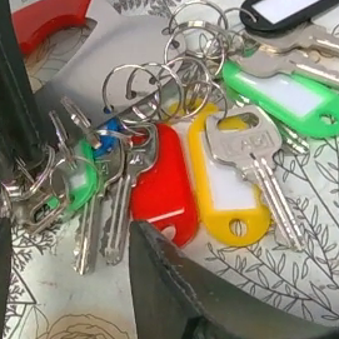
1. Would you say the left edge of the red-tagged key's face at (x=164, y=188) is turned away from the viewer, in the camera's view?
Yes.
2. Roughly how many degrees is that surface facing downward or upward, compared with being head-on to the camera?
Up by 22 degrees.
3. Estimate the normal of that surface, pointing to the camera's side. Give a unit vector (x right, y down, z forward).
(-0.27, -0.40, -0.88)
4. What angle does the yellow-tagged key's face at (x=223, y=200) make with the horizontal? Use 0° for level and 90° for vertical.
14 degrees.
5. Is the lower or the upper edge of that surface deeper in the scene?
Upper.
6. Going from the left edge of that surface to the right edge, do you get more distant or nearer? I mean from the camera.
More distant.
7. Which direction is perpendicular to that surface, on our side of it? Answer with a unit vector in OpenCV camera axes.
(0.11, -0.46, -0.88)
